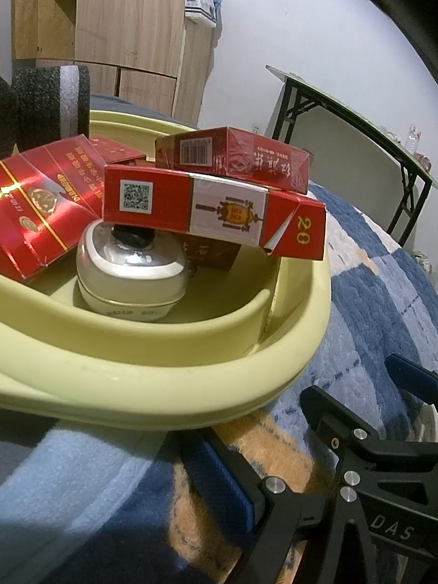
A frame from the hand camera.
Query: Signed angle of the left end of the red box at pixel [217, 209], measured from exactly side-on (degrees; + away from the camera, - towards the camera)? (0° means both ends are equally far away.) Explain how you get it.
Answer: Ends: left [104, 191]; right [325, 241]
Axis, right to left (right, down, forward): [-0.95, -0.18, -0.25]
Result: -14
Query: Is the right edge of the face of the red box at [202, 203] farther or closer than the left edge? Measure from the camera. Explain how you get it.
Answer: Normal (right, down, forward): [0.15, 0.45, -0.88]
Result: Farther
